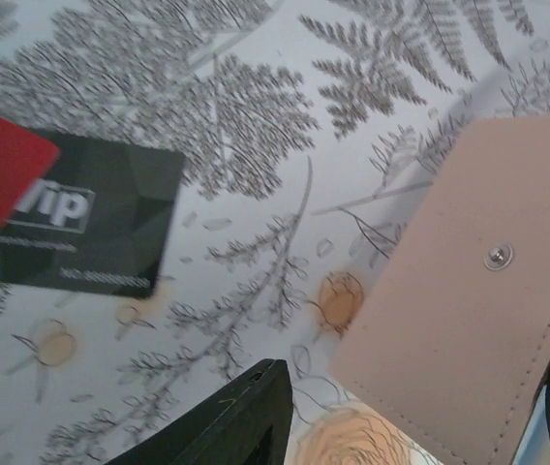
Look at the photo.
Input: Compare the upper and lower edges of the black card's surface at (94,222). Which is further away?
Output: Upper
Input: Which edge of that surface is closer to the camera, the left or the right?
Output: Right
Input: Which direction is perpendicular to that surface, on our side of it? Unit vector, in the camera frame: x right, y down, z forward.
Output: (-0.13, -0.18, -0.97)
